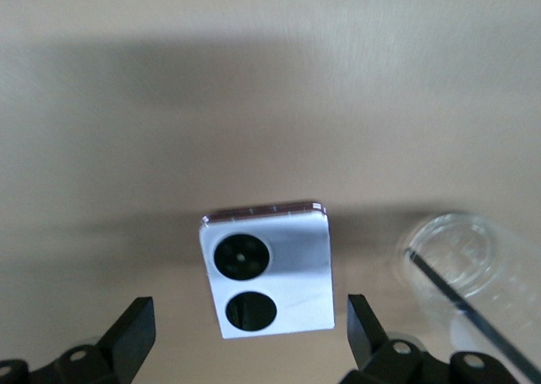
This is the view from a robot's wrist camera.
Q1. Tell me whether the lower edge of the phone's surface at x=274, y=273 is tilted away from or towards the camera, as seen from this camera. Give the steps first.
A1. Normal (right, down, forward): [0.01, 0.36, -0.93]
Result: away

